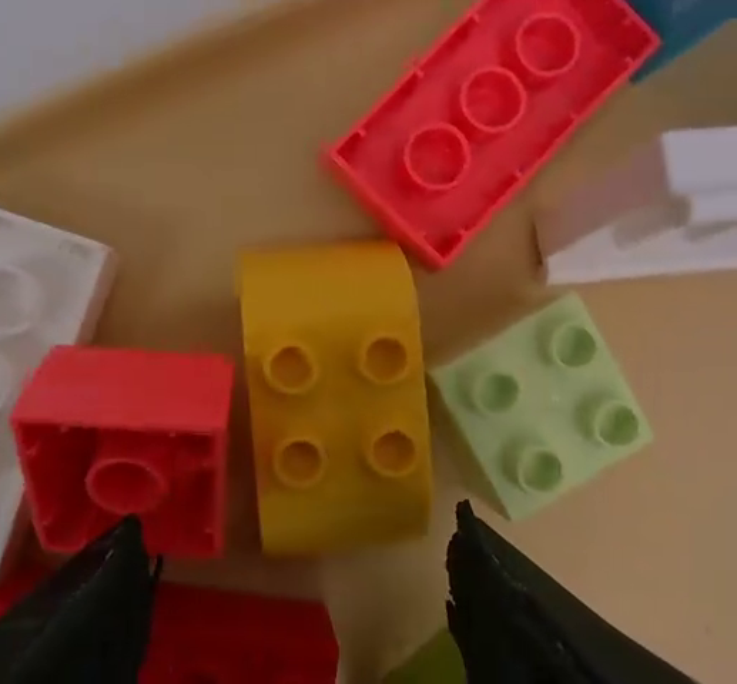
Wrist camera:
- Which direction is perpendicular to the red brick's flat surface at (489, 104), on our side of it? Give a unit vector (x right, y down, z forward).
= [0.20, -0.05, -0.98]
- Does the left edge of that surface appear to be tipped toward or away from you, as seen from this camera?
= toward me
